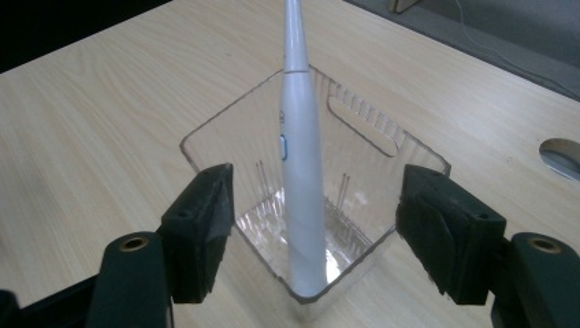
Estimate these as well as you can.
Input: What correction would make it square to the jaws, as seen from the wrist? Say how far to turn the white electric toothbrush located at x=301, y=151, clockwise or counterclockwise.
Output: Turn it CW by 4 deg
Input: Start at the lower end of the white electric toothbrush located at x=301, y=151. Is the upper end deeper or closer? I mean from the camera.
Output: Closer
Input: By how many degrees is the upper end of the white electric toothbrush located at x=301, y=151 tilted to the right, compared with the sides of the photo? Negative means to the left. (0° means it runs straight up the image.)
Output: -4
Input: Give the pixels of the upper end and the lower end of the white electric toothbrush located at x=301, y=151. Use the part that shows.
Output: x=291, y=0 and x=310, y=297
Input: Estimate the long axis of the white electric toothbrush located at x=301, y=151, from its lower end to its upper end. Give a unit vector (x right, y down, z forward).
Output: (-0.07, -0.99, -0.15)
